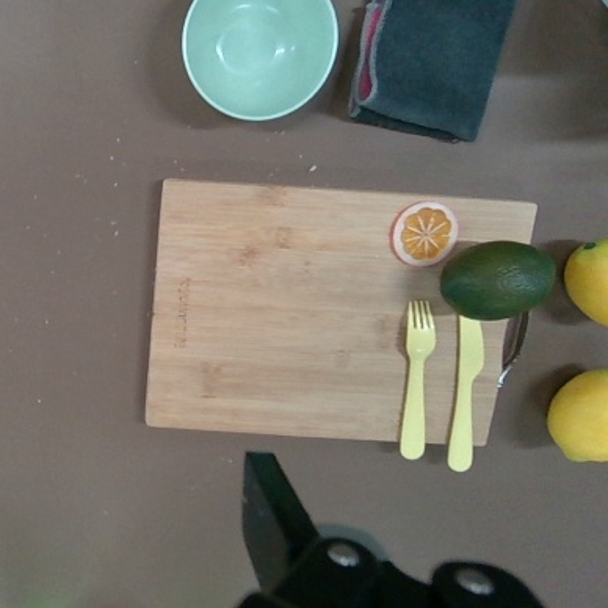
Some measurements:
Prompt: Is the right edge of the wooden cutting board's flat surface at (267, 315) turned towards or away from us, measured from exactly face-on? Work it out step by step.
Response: Normal (right, down, forward): [0.26, 0.31, -0.91]
Result: away from us

